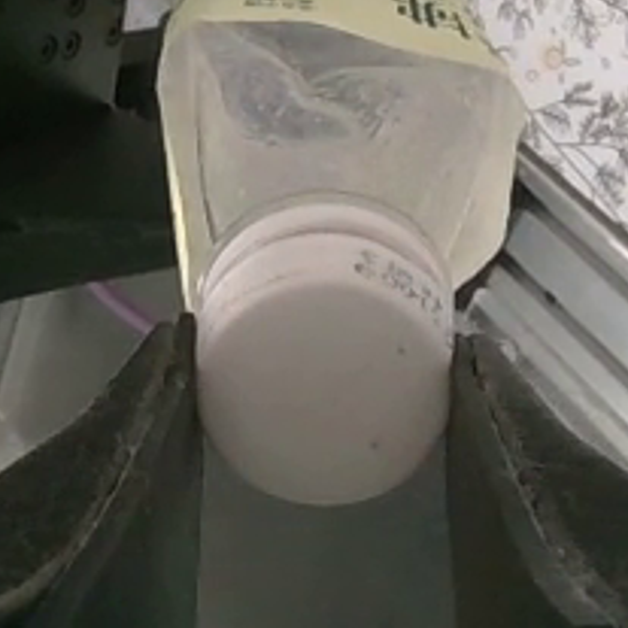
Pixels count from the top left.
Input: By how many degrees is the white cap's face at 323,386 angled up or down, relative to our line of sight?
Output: Down by 30 deg
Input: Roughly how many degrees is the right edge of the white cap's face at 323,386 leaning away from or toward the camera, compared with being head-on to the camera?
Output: 0 deg
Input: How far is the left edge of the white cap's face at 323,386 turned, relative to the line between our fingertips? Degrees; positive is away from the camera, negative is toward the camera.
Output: -1
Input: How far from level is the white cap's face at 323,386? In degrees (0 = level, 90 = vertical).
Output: 55 deg
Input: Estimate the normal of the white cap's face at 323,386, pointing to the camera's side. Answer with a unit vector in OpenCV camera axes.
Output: (0.00, 0.45, -0.89)
